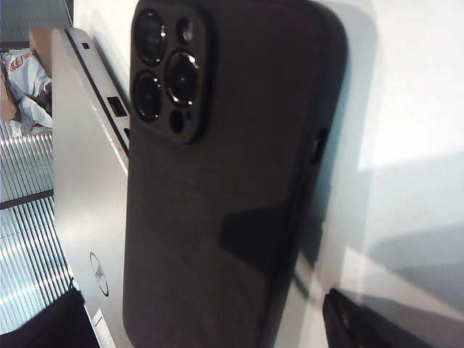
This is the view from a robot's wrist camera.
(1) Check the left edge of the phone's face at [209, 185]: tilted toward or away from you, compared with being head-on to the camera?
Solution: away
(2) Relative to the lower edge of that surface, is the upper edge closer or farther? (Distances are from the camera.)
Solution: closer
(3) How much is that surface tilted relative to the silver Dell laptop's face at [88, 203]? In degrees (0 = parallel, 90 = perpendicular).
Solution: 10 degrees
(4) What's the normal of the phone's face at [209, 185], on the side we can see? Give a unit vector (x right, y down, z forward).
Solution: [-0.67, 0.20, -0.71]
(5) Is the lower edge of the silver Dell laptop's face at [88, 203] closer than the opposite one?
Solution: no
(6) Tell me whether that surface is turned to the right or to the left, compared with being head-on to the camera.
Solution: left
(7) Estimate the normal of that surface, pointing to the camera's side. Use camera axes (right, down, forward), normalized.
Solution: [-0.77, 0.27, -0.58]
